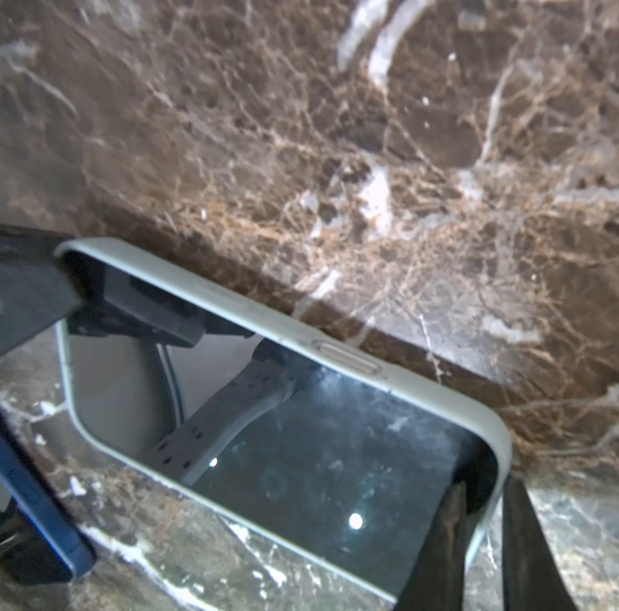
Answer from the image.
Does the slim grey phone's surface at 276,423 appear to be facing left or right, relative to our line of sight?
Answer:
left
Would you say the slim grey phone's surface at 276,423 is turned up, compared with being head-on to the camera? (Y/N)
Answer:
N
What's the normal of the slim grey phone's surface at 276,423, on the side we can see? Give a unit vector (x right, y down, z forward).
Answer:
x=-0.60, y=0.25, z=-0.76
